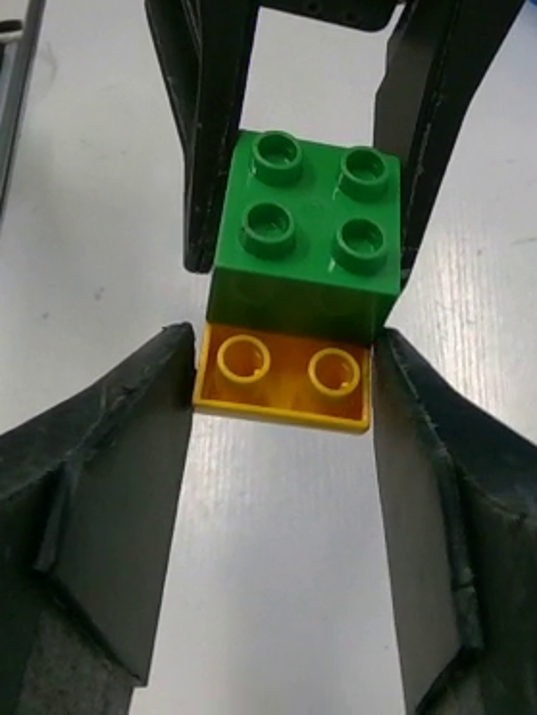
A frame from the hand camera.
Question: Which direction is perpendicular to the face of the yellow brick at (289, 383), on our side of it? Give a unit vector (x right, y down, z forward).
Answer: (0.06, -0.35, -0.94)

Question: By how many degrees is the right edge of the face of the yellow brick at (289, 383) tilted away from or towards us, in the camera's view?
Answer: Away by 5°

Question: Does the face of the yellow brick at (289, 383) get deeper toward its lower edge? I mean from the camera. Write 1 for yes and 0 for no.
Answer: 0

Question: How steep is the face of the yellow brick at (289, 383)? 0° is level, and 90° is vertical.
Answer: 14°

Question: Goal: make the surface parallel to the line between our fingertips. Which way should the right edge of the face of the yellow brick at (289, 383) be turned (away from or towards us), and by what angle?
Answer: Turn it towards us by 7°

